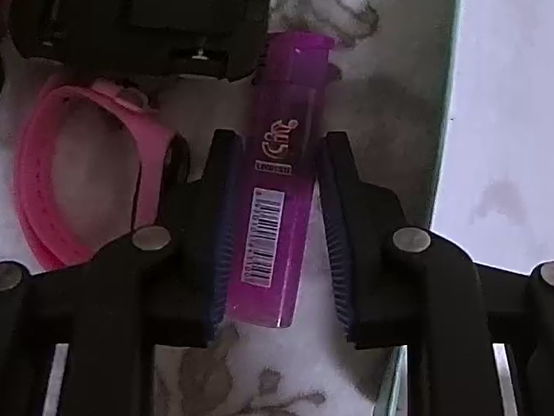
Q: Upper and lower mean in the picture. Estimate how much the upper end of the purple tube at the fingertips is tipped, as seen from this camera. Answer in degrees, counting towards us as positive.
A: 2
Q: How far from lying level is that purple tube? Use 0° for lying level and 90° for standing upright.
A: 3°.
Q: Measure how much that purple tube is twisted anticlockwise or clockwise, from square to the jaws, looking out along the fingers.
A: 9° clockwise.
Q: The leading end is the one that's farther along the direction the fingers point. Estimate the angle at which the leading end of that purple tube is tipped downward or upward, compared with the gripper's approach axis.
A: 58° up.
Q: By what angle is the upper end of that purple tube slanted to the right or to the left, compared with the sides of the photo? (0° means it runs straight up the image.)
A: 8° right.
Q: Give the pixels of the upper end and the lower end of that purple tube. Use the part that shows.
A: 298,31 and 257,325
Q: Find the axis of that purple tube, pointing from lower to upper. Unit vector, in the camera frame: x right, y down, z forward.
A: x=0.13, y=-0.99, z=-0.09
